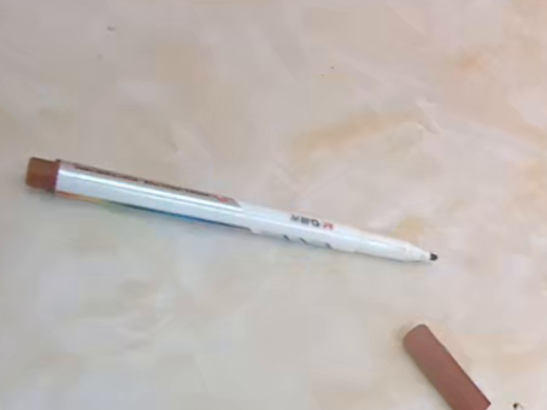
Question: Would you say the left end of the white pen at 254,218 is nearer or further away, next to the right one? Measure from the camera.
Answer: nearer

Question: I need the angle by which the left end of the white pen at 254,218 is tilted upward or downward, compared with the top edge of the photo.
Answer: up by 13 deg

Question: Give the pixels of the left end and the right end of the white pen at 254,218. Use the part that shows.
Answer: 26,167 and 436,258

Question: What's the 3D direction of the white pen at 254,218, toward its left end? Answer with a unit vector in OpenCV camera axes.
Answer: x=-0.97, y=-0.21, z=-0.15

